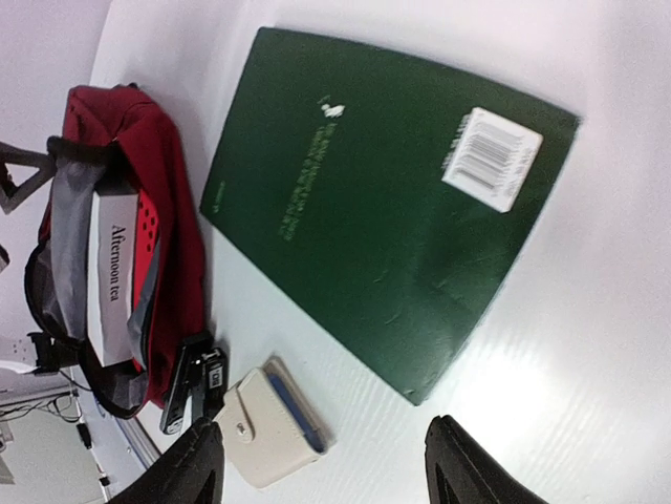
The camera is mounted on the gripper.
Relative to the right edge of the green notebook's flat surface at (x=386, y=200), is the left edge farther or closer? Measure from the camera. Farther
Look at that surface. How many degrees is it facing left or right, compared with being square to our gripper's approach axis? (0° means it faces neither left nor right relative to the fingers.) 41° left
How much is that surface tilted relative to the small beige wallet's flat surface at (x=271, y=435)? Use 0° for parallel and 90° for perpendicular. 1°
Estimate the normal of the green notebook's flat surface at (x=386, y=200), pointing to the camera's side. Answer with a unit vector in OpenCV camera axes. (-0.61, 0.05, -0.79)
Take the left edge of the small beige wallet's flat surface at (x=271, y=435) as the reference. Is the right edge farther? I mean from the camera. No
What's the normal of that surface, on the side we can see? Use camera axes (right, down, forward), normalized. (-0.60, 0.05, -0.80)
